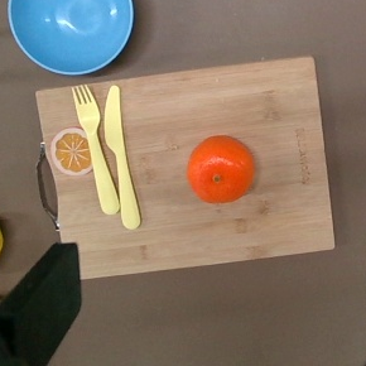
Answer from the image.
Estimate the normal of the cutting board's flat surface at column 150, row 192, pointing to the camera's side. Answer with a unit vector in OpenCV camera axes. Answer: [-0.14, 0.31, -0.94]
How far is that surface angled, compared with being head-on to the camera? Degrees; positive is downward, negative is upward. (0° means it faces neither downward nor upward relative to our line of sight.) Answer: 20
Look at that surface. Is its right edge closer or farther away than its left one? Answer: Closer
